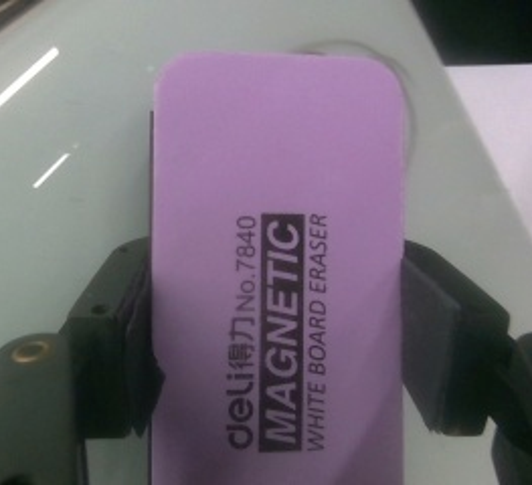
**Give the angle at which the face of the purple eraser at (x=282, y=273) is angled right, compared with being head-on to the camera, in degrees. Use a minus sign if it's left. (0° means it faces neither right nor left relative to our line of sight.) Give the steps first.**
Normal (right, down, forward): x=0.15, y=-0.02, z=-0.99
Result: 11

